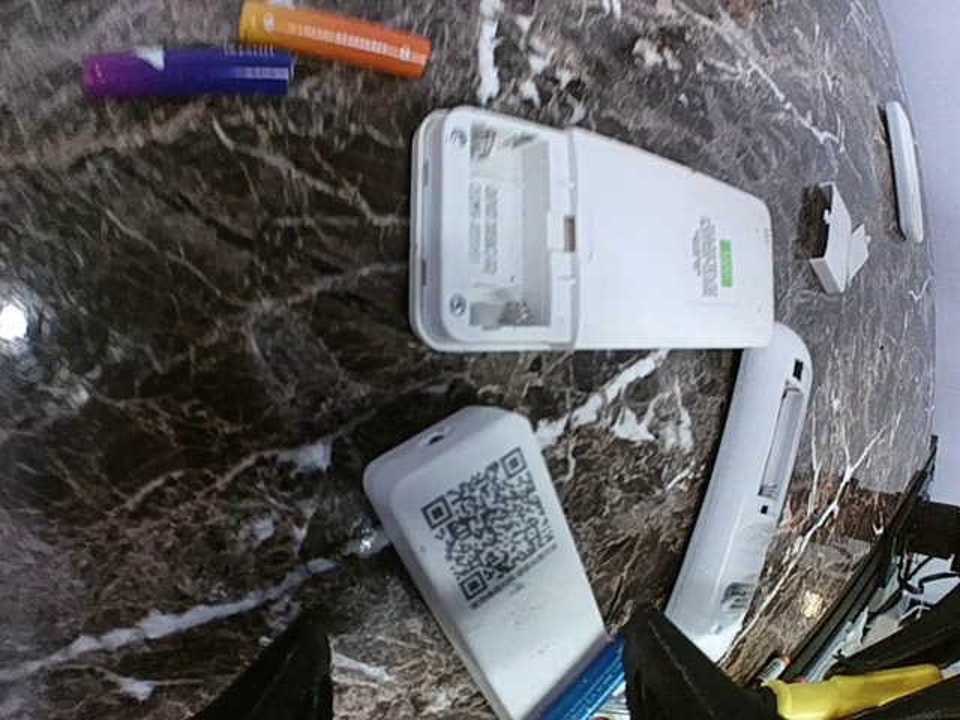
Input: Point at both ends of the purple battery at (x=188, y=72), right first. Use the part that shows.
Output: (x=292, y=72) and (x=83, y=81)
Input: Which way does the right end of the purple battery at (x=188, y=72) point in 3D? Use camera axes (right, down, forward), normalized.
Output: x=0.83, y=-0.15, z=0.53
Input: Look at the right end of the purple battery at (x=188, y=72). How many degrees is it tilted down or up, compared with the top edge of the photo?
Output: 2 degrees up.
